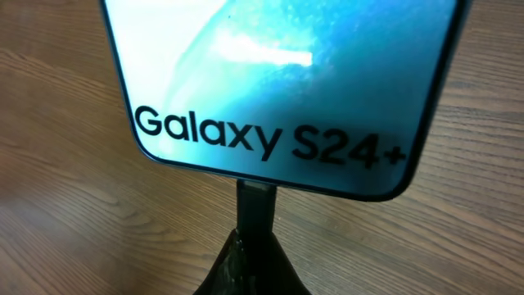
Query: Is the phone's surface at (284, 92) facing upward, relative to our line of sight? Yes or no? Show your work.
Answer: Normal (right, down, forward): [-0.28, 0.42, -0.87]
Result: no
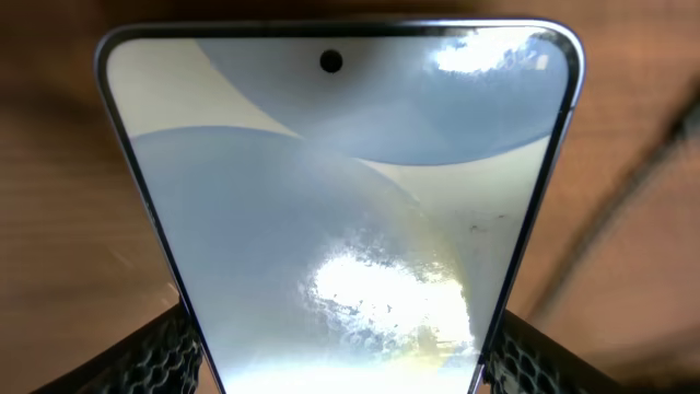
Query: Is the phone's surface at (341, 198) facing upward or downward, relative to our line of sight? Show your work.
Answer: Normal (right, down, forward): [-0.02, 0.51, -0.86]
Result: downward
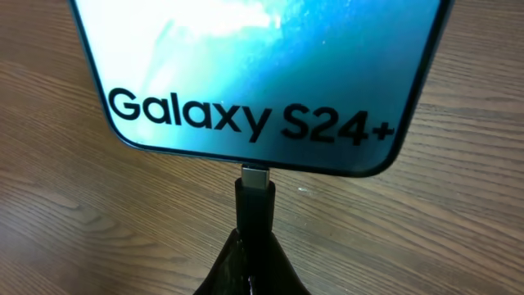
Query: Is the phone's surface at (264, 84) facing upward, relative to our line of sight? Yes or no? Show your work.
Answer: Normal (right, down, forward): [-0.13, 0.49, -0.86]
Result: no
